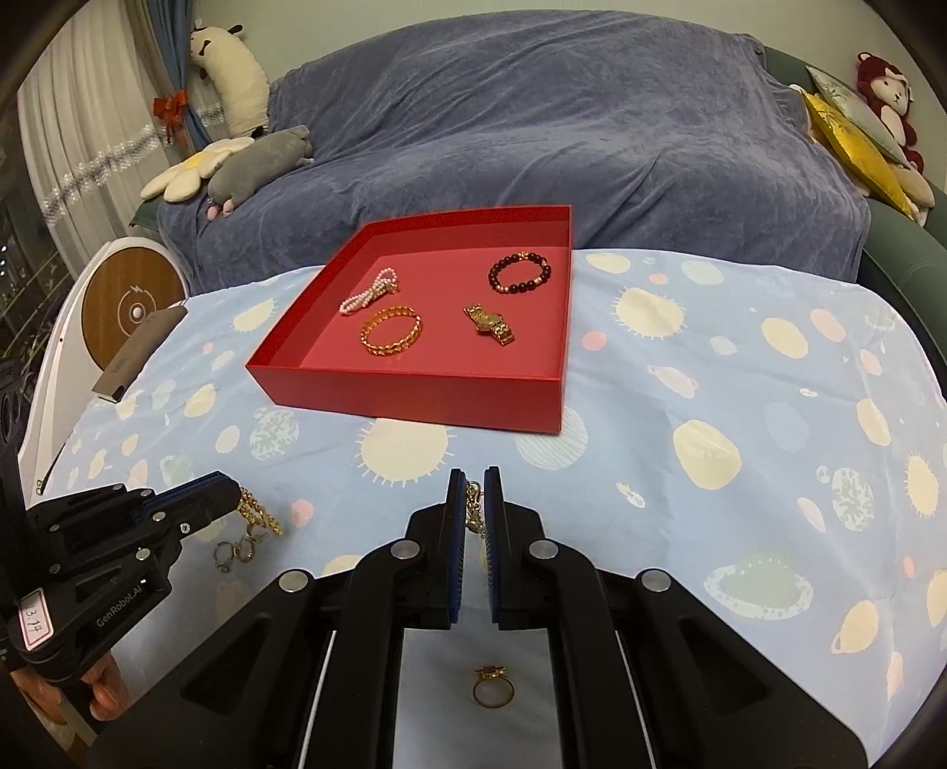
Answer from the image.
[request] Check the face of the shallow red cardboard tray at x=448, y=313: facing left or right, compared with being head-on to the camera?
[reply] Left.
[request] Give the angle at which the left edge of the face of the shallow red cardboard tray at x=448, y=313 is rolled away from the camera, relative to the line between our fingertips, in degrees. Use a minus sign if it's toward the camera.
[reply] 11
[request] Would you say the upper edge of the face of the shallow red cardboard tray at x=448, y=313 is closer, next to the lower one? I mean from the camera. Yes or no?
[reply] No.
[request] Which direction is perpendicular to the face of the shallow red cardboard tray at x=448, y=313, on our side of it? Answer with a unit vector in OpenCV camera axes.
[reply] [-0.18, -0.64, -0.75]
